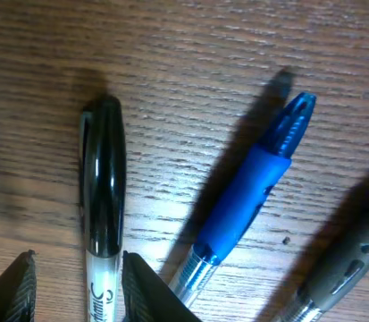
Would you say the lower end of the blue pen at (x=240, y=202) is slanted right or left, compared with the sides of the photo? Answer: left
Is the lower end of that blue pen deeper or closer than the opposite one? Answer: deeper
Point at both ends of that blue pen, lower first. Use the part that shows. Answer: (x=177, y=298) and (x=311, y=94)
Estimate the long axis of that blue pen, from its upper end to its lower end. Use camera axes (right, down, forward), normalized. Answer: (-0.41, 0.85, 0.33)
